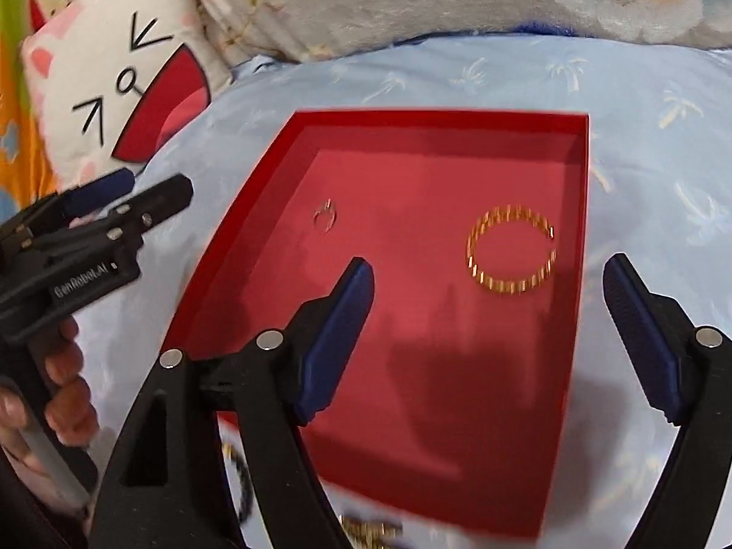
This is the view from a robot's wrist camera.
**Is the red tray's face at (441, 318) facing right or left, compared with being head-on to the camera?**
Left.

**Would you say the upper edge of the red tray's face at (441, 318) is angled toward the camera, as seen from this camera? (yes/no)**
No.

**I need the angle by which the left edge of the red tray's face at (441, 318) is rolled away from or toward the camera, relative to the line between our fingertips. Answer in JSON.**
{"direction": "away", "degrees": 8}

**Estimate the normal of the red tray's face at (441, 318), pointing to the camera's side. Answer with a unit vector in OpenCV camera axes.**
x=-0.40, y=-0.43, z=-0.81

